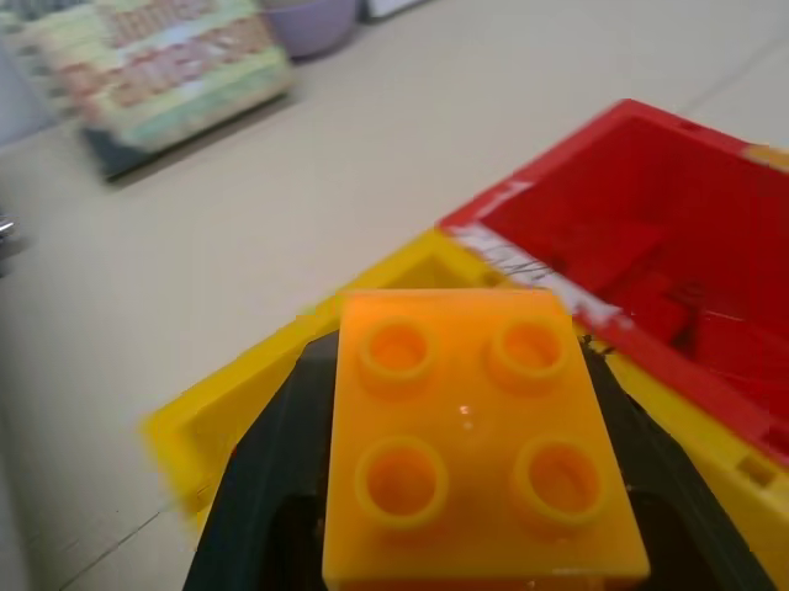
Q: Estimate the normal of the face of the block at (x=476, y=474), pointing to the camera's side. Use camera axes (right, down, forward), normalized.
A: (0.02, -0.54, -0.84)
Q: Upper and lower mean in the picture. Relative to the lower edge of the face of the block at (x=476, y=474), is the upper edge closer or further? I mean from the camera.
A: further
